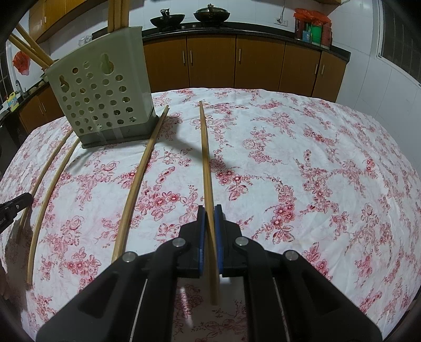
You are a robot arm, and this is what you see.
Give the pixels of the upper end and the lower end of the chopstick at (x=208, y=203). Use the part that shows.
(x=202, y=101) and (x=215, y=305)
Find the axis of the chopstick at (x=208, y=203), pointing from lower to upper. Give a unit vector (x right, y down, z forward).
x=-0.06, y=-0.75, z=0.65
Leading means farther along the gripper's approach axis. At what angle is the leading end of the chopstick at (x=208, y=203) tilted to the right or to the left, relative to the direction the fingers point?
to the left by 4 degrees
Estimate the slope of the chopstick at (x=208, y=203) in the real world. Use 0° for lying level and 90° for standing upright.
1 degree
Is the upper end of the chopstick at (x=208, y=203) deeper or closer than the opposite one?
deeper
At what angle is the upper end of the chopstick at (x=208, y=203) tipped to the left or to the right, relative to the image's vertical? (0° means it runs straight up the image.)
to the left by 4 degrees
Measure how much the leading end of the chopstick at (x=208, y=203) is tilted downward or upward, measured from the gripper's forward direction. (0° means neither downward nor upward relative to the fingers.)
upward by 34 degrees
